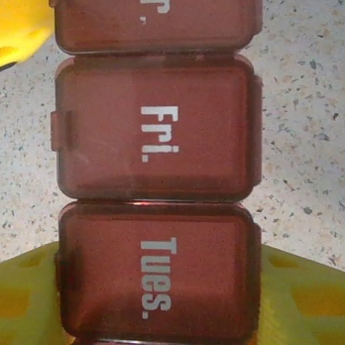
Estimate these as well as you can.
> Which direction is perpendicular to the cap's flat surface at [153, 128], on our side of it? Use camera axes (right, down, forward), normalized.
(-0.10, 0.17, -0.98)
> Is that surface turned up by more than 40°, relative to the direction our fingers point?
no
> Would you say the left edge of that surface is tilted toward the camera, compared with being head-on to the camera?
no
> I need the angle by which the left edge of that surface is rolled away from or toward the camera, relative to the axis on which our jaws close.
8° away from the camera
